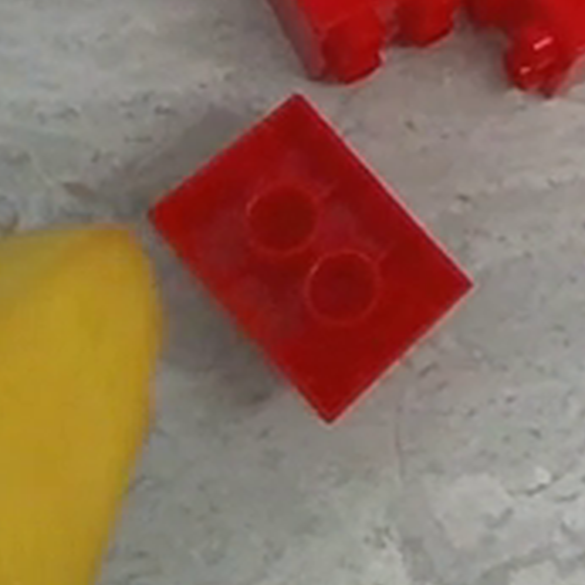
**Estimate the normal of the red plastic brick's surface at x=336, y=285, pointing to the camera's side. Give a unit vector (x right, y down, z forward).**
x=-0.09, y=-0.15, z=-0.98

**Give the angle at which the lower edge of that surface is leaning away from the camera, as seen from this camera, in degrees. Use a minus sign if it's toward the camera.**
-9

